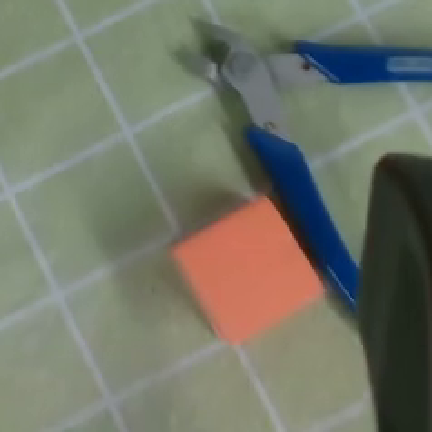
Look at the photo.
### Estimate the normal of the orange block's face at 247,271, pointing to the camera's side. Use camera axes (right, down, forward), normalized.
(0.11, 0.04, -0.99)

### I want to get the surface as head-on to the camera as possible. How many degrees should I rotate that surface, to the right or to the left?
turn it left by 8 degrees

